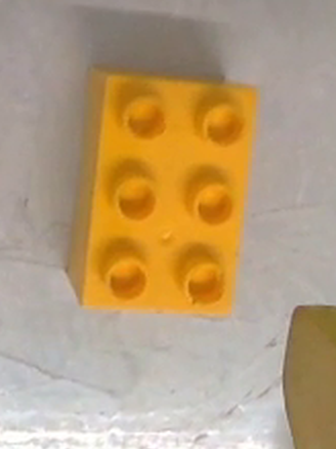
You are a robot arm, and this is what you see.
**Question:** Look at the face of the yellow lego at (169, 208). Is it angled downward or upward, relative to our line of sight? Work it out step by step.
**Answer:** Normal (right, down, forward): [0.25, 0.26, -0.93]
Result: Down.

